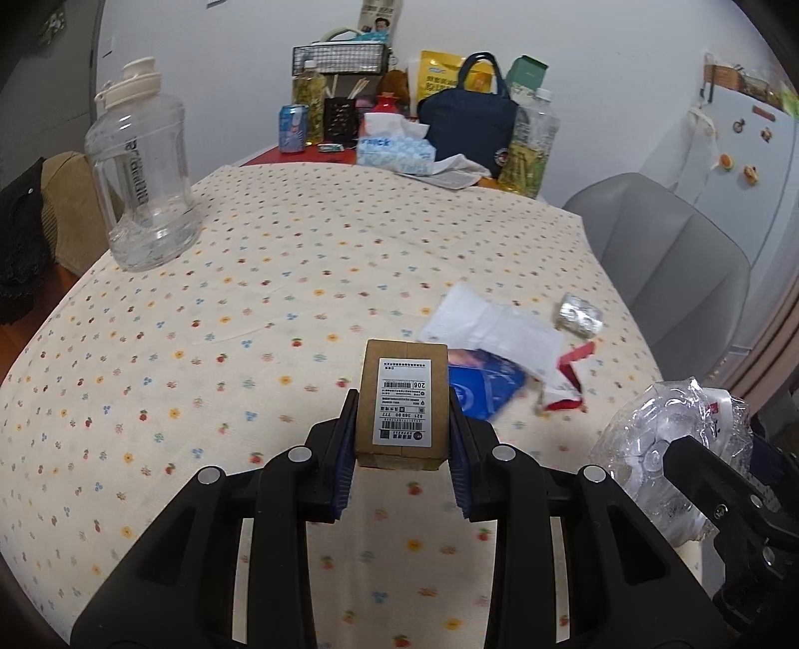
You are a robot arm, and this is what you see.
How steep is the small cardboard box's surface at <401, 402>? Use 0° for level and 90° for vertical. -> 10 degrees
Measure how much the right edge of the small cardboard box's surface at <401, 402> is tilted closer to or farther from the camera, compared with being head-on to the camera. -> Farther from the camera by 2 degrees
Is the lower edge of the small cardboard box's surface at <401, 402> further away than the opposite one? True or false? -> False
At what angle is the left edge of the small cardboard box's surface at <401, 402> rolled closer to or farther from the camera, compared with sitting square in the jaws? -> Closer to the camera by 1 degree
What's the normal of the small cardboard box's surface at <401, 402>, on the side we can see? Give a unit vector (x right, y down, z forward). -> x=0.03, y=-0.60, z=-0.80
